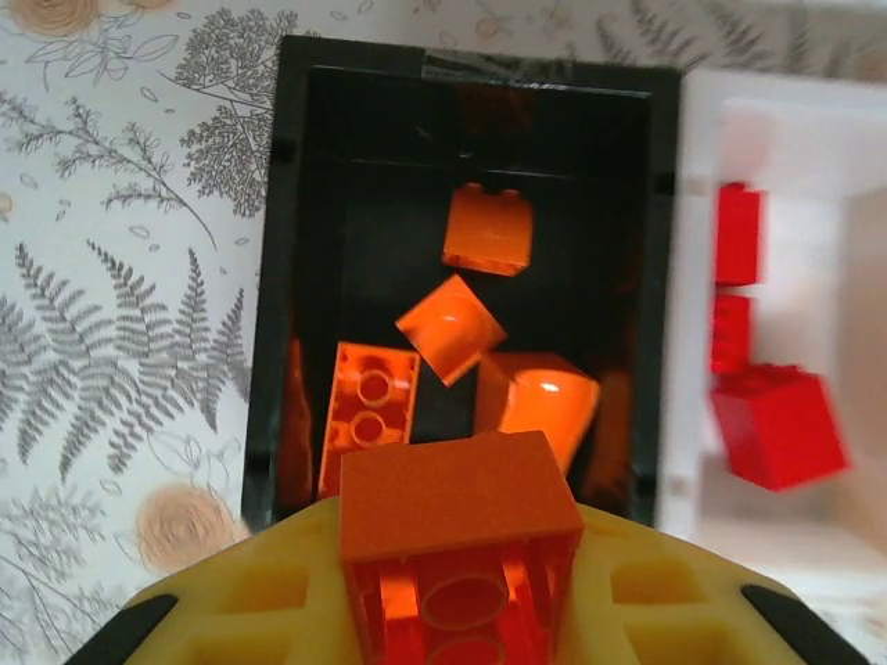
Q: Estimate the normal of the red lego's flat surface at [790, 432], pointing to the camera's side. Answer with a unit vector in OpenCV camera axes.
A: [-0.02, 0.00, -1.00]
